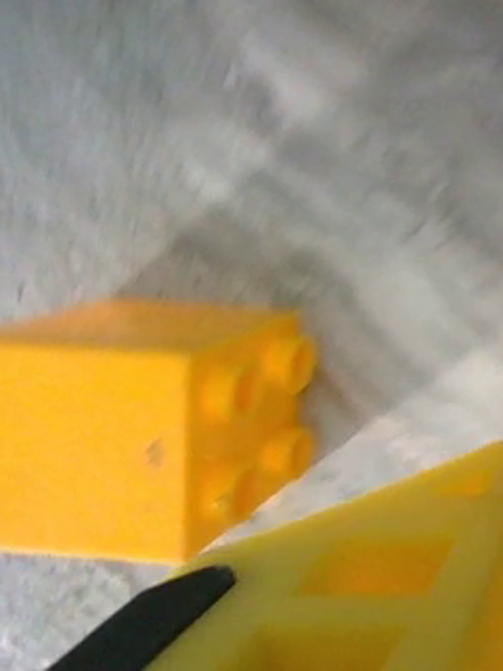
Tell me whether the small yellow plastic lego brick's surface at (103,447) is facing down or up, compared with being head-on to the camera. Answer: Down
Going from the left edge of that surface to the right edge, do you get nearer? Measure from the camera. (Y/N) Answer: Y
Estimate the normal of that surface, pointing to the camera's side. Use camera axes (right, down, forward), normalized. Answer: [-0.50, 0.20, -0.84]
